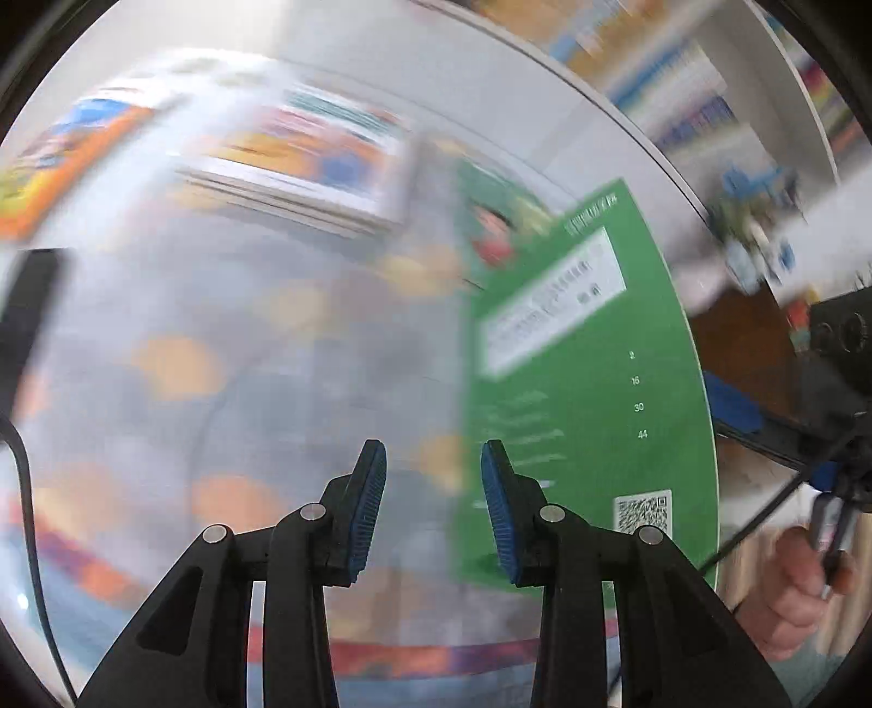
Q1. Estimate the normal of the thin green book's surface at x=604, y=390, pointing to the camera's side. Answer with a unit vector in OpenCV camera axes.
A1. x=-0.72, y=-0.34, z=-0.60

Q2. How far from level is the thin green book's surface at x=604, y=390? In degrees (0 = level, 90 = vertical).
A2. 73°

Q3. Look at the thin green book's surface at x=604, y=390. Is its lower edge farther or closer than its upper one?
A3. closer

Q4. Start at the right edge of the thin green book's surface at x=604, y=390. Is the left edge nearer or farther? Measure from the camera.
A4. farther

